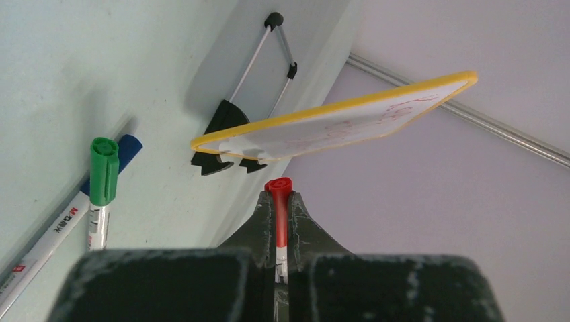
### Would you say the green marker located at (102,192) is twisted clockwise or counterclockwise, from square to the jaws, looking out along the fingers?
Clockwise.

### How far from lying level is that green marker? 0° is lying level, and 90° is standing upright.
7 degrees.

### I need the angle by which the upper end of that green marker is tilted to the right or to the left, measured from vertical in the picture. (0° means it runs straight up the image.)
7 degrees to the right.

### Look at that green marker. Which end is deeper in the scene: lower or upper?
The lower end.

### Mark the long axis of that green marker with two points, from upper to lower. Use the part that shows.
(108,138) and (96,249)

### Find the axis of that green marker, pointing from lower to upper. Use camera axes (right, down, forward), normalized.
(0.43, -0.71, -0.56)

